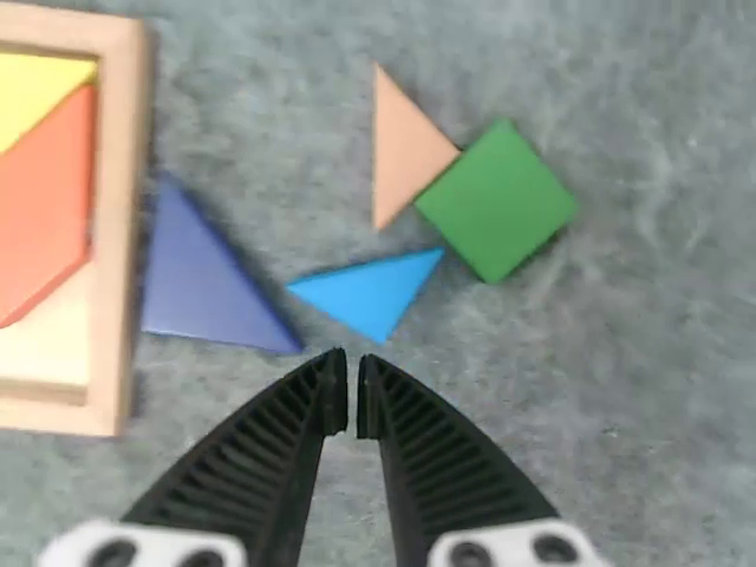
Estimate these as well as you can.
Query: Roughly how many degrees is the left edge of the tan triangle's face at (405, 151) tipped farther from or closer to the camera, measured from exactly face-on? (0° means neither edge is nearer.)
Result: farther from the camera by 2°
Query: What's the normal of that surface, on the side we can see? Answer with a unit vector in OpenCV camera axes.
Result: x=-0.08, y=0.20, z=-0.98
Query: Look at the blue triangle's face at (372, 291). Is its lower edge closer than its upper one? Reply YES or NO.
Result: NO
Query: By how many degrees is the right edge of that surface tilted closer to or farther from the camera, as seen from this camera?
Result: farther from the camera by 2°
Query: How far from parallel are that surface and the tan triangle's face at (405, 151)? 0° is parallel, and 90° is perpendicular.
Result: 8°
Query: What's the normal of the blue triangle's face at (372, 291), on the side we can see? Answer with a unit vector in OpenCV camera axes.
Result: x=0.05, y=0.17, z=-0.98
